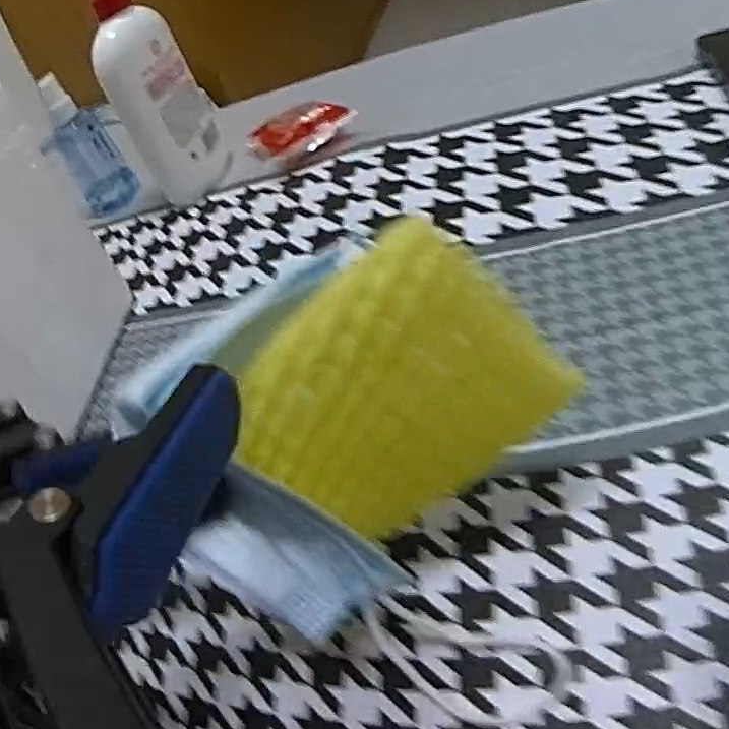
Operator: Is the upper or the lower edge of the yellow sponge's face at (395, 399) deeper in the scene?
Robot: Lower
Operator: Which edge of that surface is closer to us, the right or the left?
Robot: Left
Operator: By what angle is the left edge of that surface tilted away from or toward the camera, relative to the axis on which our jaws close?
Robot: 15° toward
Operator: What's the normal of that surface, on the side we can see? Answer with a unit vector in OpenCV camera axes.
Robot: x=0.08, y=0.44, z=-0.89
